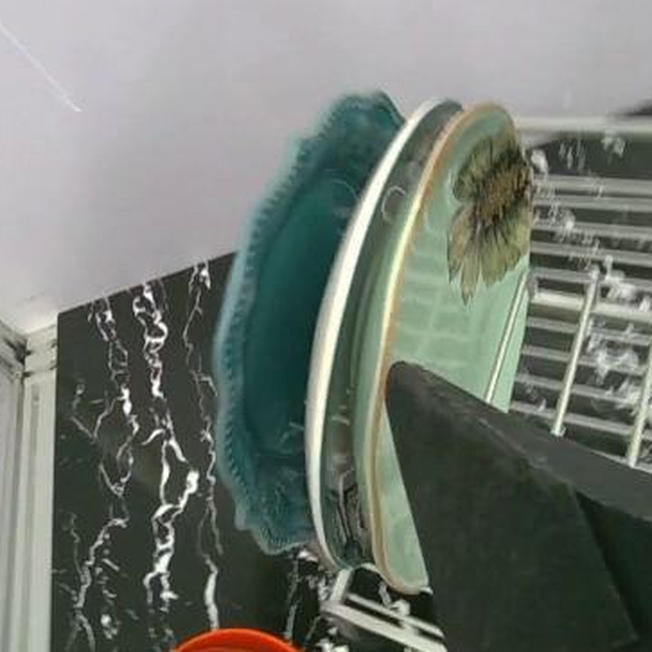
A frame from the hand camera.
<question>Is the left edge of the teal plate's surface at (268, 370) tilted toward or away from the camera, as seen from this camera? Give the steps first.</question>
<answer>Normal (right, down, forward): x=0.91, y=0.14, z=-0.39
Result: toward</answer>
